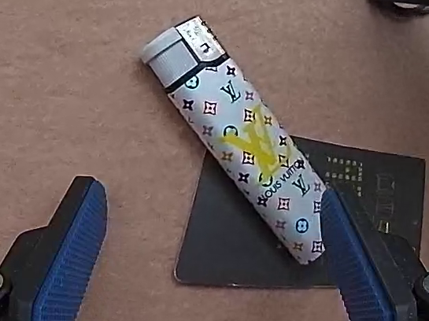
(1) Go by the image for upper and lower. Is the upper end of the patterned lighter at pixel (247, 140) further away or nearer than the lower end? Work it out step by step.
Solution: Ends: upper (166, 30); lower (329, 249)
Axis, lower to upper (right, down, forward): [-0.59, -0.79, -0.16]
Result: nearer
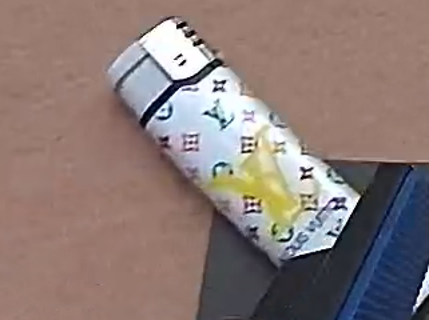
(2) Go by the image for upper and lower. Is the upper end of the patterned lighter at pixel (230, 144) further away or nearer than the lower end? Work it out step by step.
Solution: Ends: upper (137, 37); lower (330, 246)
Axis, lower to upper (right, down, forward): [-0.67, -0.71, 0.23]
Result: further away
